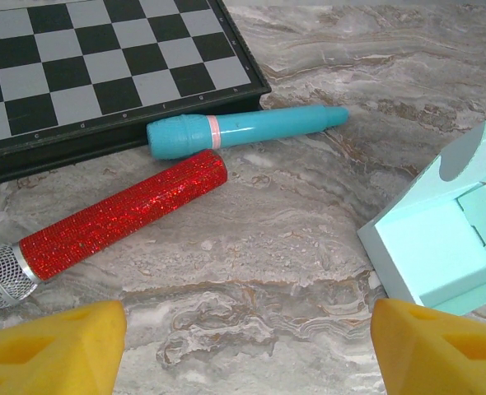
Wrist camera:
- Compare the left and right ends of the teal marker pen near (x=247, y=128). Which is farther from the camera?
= The right end.
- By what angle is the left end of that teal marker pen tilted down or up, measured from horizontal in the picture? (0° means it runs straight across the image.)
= 8° down.
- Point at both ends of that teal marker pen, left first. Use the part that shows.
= (x=148, y=142) and (x=348, y=114)
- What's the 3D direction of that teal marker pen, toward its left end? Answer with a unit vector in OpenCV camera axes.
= x=-0.92, y=0.20, z=-0.34
